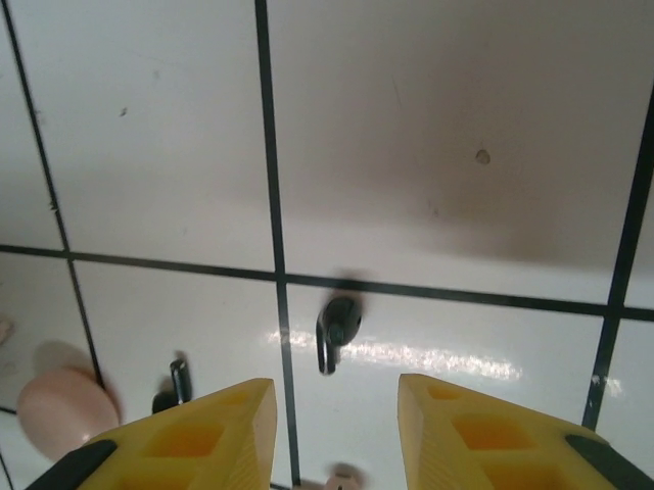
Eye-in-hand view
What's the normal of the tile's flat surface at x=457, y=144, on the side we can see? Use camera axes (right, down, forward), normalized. x=-0.32, y=0.30, z=-0.90
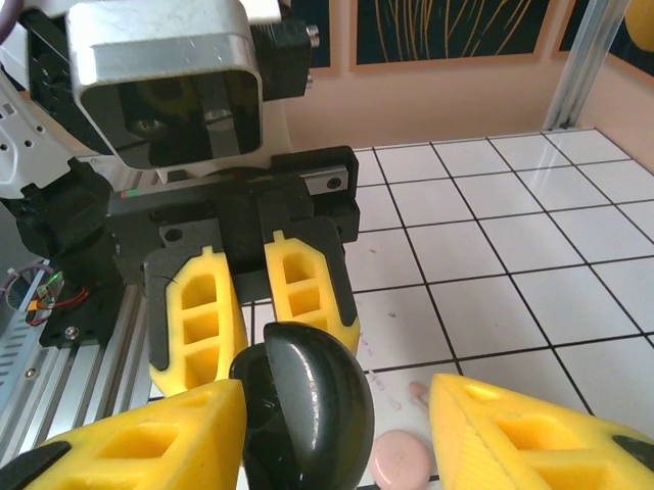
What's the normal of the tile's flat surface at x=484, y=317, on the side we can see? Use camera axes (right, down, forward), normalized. x=-0.03, y=-0.72, z=-0.70
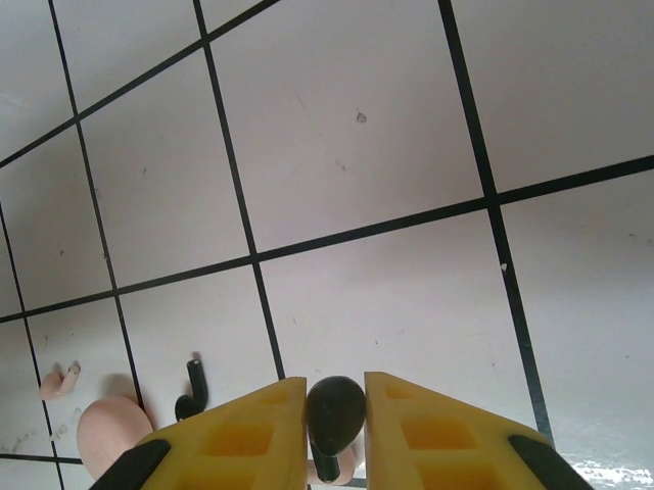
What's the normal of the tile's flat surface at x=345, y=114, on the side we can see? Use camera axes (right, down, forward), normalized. x=-0.45, y=0.09, z=-0.89
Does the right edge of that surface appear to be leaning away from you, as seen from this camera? No.
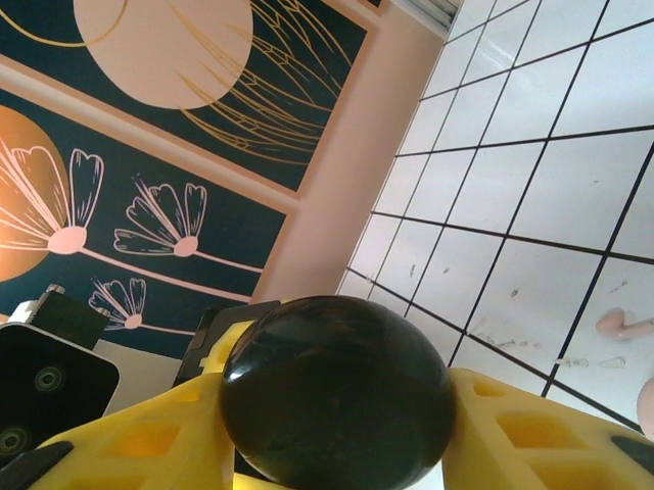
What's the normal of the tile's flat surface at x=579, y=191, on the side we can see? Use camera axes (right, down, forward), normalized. x=-0.86, y=-0.37, z=-0.35
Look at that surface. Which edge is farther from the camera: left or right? Left.
